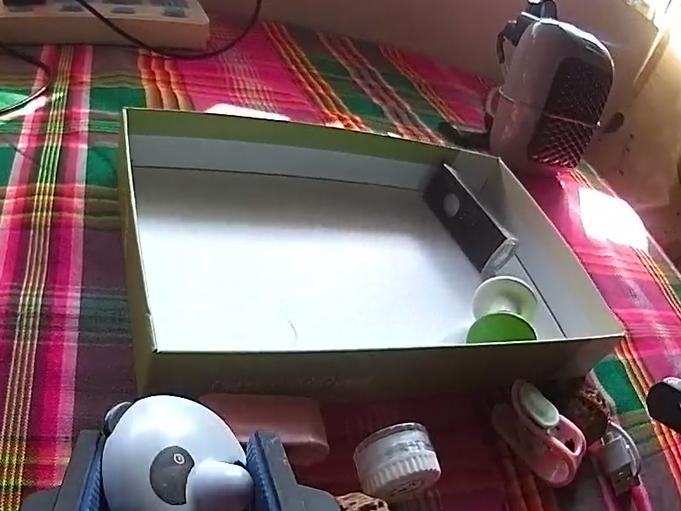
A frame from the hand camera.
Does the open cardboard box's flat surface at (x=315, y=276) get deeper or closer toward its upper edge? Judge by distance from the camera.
Deeper.

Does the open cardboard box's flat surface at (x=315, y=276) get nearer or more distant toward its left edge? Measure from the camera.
Nearer.

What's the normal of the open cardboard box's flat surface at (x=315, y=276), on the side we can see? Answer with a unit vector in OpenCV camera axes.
(0.36, -0.71, -0.61)

